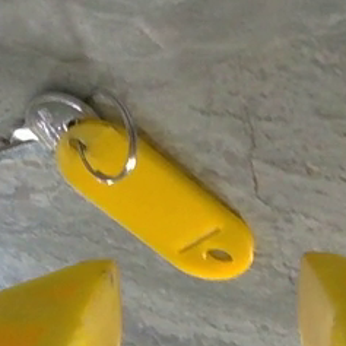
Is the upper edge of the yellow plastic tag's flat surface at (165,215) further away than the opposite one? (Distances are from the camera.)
no

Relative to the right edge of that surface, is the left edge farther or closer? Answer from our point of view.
farther

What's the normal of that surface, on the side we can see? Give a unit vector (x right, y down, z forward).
x=-0.27, y=0.61, z=-0.74

